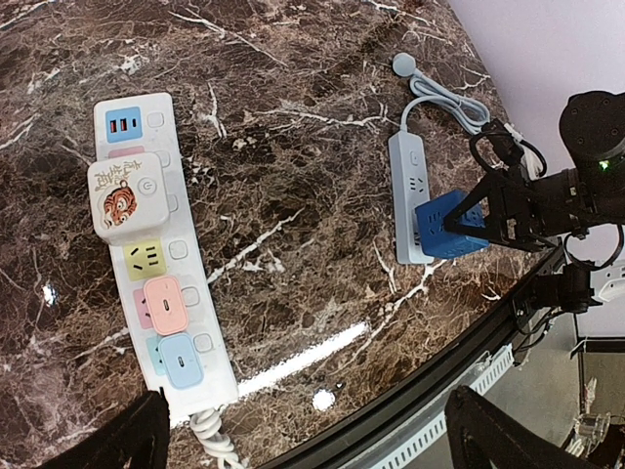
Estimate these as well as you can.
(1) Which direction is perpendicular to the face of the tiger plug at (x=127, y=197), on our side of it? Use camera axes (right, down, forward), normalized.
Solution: [0.43, -0.15, -0.89]
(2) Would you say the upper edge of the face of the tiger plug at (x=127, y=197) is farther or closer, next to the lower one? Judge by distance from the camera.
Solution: Farther
